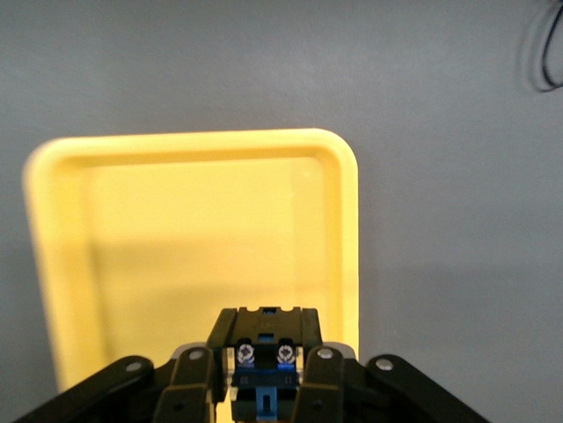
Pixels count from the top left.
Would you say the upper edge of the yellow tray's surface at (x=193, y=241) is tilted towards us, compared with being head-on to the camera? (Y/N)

Y

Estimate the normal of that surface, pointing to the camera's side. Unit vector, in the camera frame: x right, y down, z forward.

(0.07, 0.17, -0.98)

